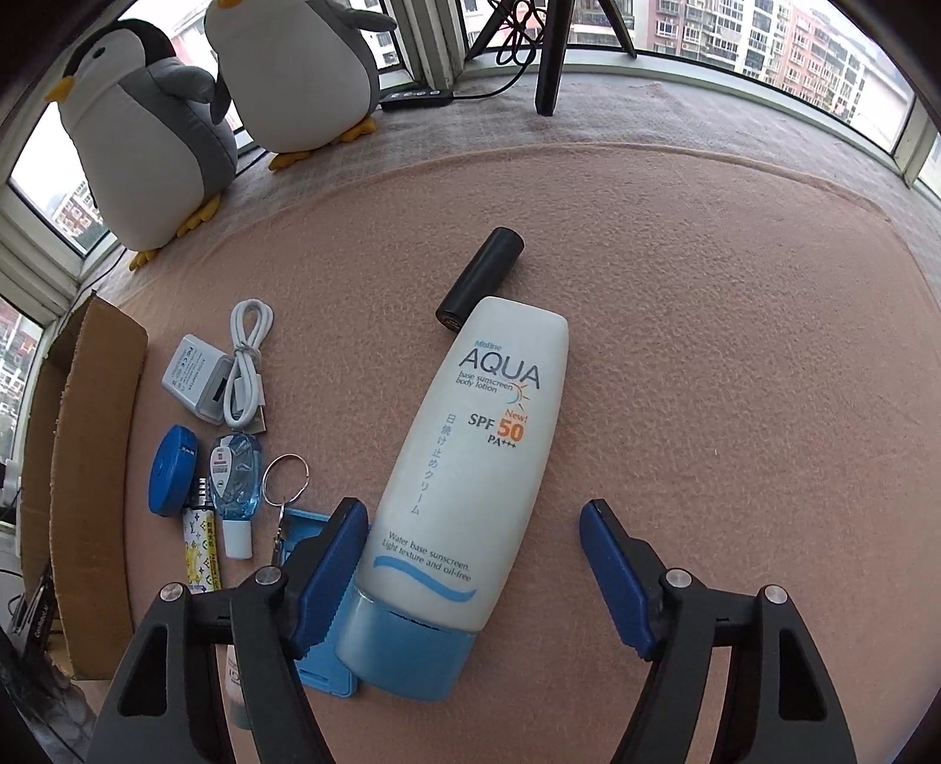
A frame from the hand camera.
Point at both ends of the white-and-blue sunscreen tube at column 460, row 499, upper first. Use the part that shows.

column 527, row 303 and column 389, row 691

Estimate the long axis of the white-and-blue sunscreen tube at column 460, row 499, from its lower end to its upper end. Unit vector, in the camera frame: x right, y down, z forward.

(0.33, -0.85, 0.41)

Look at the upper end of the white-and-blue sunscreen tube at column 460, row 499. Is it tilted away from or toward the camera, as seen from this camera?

away

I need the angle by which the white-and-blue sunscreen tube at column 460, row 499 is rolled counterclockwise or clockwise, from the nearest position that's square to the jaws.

23° clockwise

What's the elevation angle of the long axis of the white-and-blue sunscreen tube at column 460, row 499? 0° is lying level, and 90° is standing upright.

5°

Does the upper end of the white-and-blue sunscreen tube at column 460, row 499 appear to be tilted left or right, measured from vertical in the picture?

right

